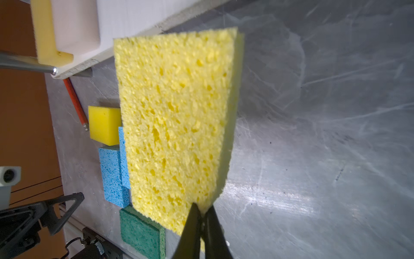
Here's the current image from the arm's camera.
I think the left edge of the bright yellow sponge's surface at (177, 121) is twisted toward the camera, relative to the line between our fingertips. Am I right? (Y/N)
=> N
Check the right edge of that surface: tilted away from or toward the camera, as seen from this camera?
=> toward
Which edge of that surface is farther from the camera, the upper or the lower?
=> lower
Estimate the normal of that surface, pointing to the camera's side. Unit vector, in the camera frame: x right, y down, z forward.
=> x=-0.47, y=0.31, z=-0.82
